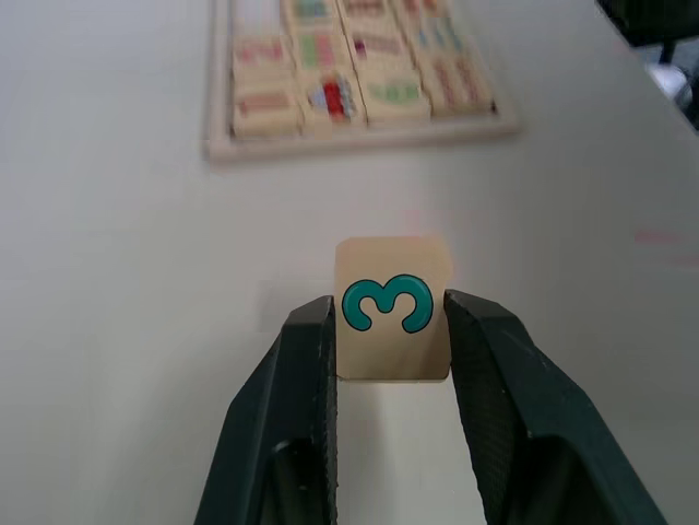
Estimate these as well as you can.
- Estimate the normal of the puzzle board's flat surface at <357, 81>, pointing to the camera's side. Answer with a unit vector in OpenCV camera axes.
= (0.02, -0.50, -0.87)
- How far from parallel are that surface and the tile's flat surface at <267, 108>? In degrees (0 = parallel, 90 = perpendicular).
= 1 deg
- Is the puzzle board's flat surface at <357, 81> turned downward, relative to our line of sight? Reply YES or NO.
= NO
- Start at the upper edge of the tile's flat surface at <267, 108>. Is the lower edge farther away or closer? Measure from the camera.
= Closer
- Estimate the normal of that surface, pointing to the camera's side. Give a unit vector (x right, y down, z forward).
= (0.01, -0.50, -0.87)
